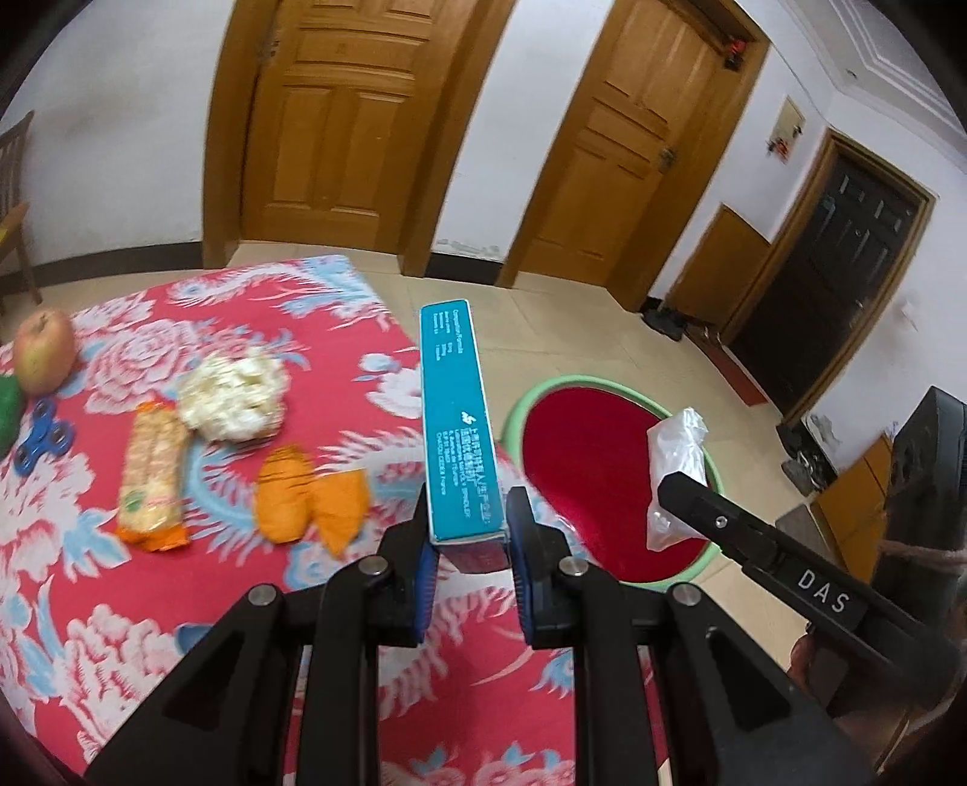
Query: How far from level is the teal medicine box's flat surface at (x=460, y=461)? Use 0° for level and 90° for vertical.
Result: 27°
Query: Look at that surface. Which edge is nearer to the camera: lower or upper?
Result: the lower edge
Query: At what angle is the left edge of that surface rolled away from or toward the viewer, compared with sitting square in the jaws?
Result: away from the viewer by 9°
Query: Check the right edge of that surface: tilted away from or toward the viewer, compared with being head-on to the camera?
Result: toward the viewer
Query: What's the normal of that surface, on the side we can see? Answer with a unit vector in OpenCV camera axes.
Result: [-0.14, -0.59, -0.80]
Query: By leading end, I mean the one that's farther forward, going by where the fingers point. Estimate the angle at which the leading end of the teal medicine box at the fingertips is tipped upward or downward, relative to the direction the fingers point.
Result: upward by 38°
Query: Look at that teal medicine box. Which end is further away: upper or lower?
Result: the upper end
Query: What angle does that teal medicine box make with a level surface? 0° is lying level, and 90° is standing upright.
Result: 7°
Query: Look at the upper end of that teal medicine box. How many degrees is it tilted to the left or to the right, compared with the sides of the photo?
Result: to the left by 6°
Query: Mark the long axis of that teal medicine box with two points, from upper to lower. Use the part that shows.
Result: (x=443, y=301) and (x=474, y=575)
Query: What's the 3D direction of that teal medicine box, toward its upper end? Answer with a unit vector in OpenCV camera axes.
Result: [-0.13, -0.78, 0.61]
